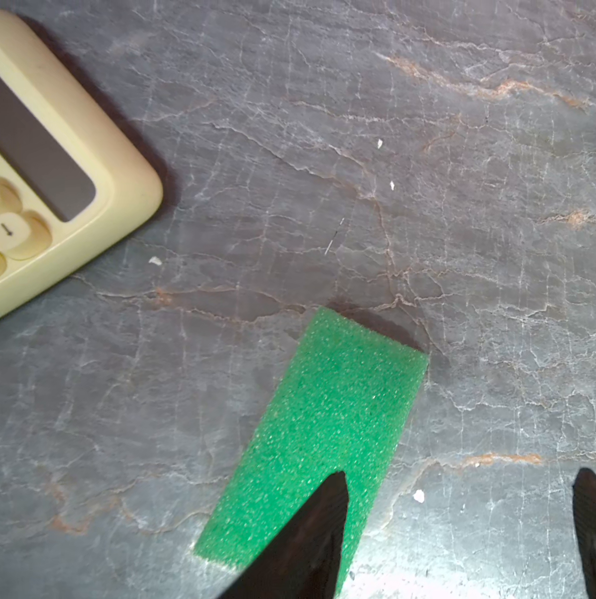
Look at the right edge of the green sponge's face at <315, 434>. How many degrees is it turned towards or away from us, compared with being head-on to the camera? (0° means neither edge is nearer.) Towards us by 5°.
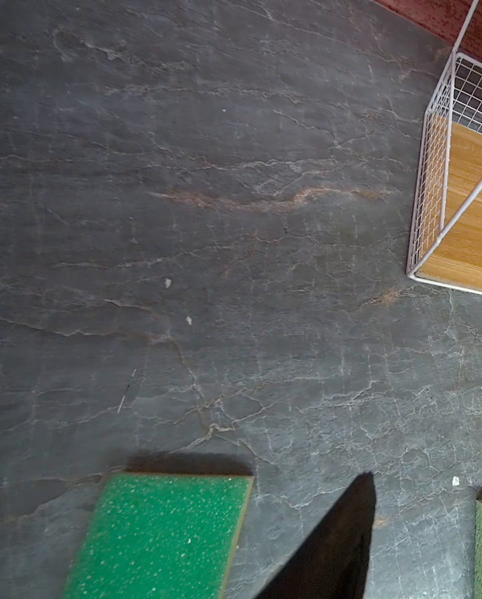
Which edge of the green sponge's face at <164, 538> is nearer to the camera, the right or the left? The right edge.
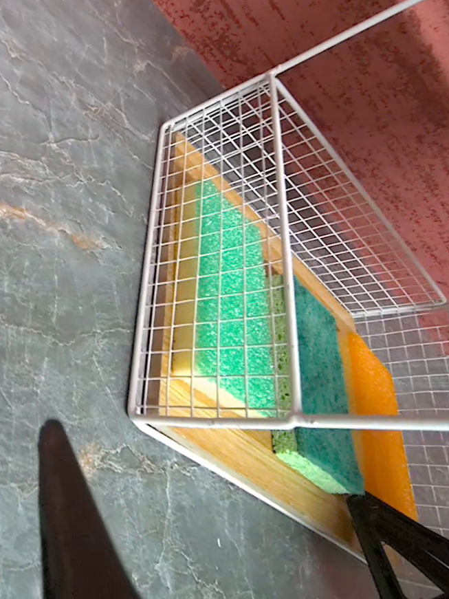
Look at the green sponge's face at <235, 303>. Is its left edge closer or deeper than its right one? Closer.
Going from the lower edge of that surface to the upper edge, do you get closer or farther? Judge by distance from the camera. Farther.
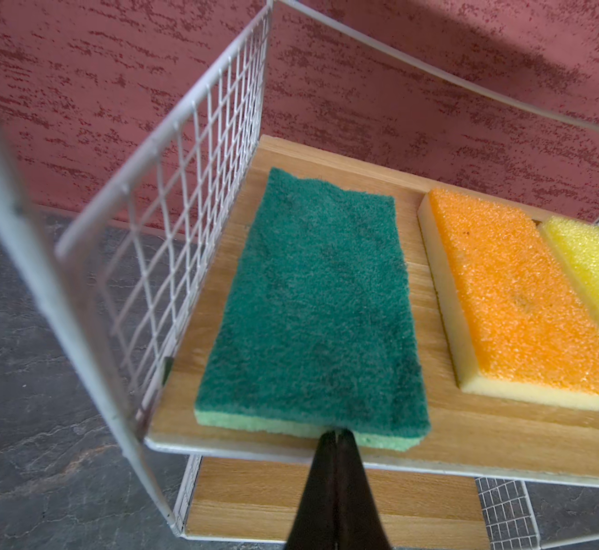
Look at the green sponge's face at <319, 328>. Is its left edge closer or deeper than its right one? Closer.
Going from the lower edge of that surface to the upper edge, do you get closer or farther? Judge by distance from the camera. Farther.
